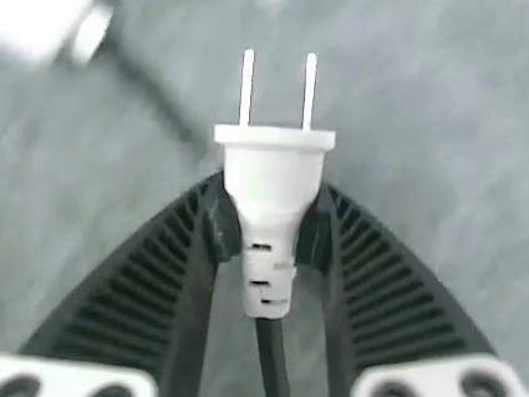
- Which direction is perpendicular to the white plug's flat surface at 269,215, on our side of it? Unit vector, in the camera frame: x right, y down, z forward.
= (-0.02, 0.42, -0.91)
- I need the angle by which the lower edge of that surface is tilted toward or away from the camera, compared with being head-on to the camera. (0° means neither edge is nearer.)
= 27 degrees away.
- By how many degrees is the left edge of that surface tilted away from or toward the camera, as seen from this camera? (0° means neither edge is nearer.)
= 0 degrees.
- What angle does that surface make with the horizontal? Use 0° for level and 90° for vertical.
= 36 degrees.
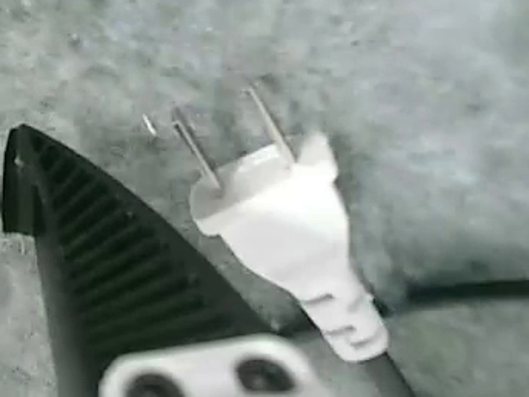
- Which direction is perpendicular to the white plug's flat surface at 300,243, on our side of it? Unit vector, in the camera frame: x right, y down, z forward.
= (0.02, 0.60, -0.80)
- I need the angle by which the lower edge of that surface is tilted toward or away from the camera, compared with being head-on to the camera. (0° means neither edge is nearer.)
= 40 degrees away.
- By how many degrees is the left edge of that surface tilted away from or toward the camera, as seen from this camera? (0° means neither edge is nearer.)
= 4 degrees toward.
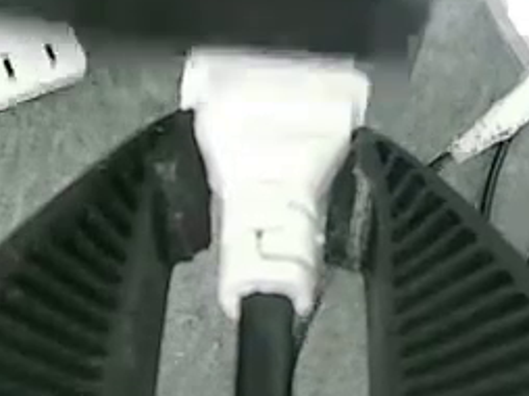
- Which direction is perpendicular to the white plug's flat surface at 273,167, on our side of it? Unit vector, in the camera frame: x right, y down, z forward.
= (0.09, -0.49, -0.87)
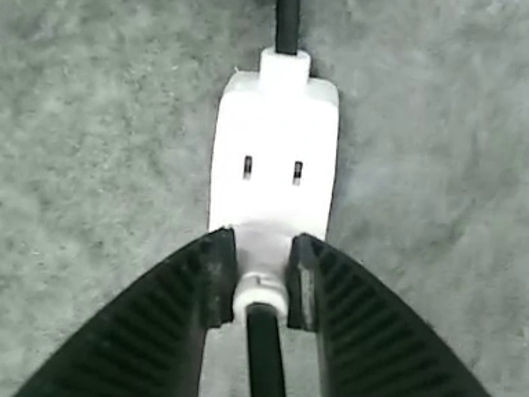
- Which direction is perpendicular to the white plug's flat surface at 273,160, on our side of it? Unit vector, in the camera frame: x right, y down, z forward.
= (-0.02, 0.14, -0.99)
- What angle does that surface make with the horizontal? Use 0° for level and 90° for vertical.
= 23 degrees.
